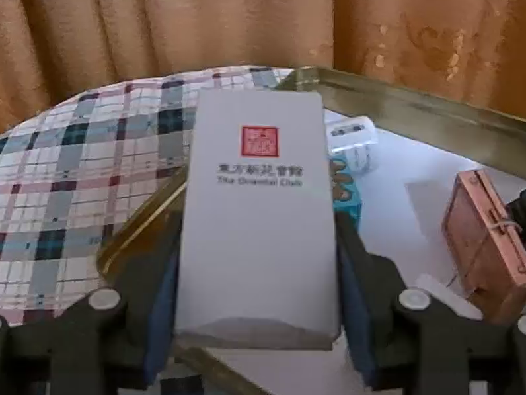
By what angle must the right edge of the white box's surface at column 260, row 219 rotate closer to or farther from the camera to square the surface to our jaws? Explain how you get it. Normal (right, down, forward): (0.08, -0.43, -0.90)
Line between the fingertips: (1.00, 0.00, 0.03)
Result: turn it 3 degrees closer to the camera
